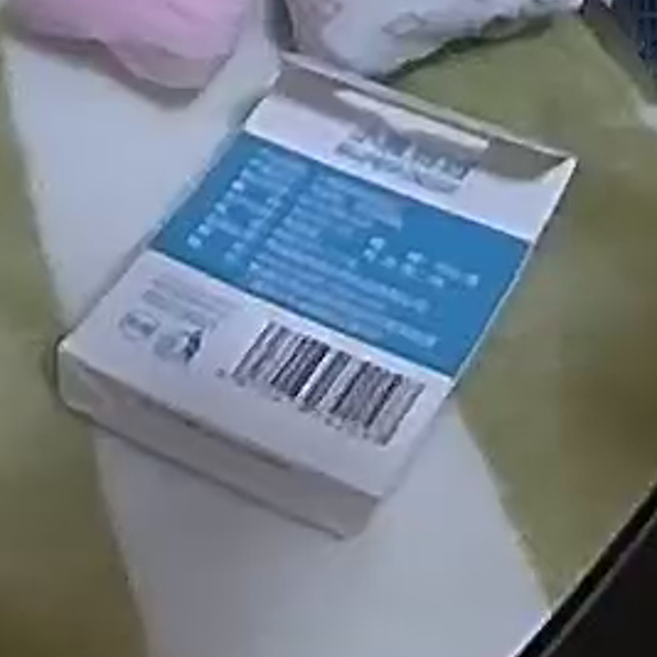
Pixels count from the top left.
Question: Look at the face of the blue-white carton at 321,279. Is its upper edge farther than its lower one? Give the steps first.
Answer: Normal (right, down, forward): [0.12, -0.35, -0.93]
Result: yes

